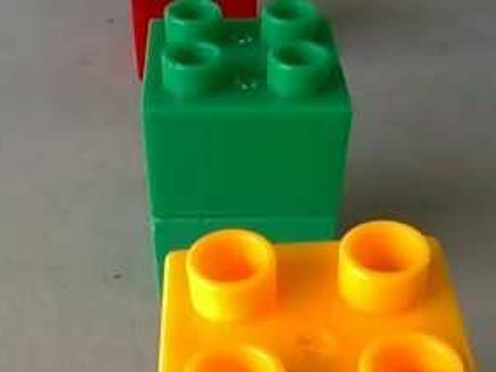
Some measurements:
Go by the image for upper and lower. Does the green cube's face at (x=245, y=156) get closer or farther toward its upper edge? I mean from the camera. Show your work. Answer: Normal (right, down, forward): [-0.06, 0.61, -0.79]
Result: Closer
